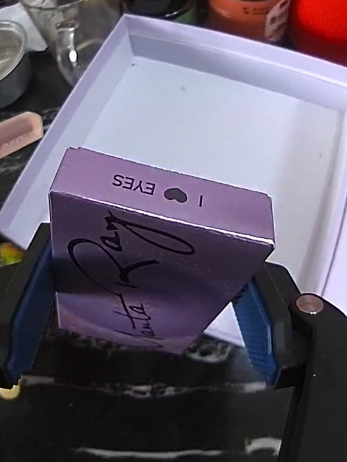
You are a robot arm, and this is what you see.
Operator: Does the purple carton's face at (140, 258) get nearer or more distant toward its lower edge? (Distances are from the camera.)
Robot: more distant
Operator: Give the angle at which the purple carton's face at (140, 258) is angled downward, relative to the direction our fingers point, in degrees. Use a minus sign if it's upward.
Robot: 21
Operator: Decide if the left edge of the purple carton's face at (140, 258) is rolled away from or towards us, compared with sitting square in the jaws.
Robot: away from us
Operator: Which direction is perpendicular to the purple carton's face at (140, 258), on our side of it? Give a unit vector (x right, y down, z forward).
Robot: [-0.16, 0.75, -0.64]
